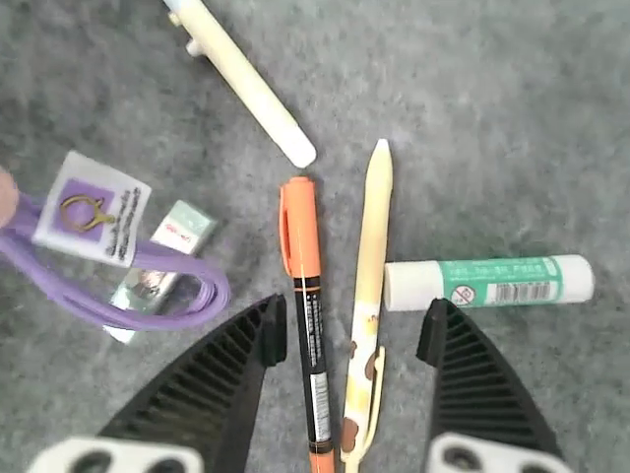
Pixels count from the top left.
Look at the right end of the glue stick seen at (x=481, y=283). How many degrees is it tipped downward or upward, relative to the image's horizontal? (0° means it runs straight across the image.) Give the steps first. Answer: Ends: right (x=595, y=280); left (x=383, y=286)
Result: 2 deg up
